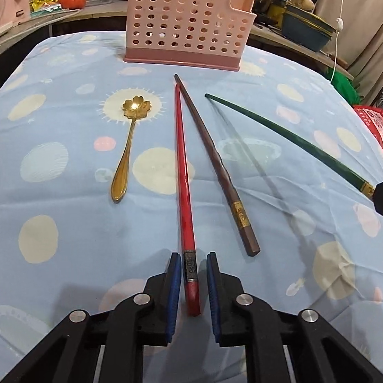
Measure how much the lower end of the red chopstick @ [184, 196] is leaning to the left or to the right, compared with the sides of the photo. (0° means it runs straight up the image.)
4° right.
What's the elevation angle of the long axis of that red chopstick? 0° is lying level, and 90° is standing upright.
1°.
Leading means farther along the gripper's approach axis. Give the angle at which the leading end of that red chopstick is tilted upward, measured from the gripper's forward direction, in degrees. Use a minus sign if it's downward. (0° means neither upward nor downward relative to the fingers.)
44
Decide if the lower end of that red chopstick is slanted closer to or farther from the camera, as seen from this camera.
Closer.
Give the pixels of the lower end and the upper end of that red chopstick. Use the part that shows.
[194, 316] and [175, 75]
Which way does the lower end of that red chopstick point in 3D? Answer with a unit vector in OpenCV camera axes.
x=0.08, y=0.83, z=-0.55
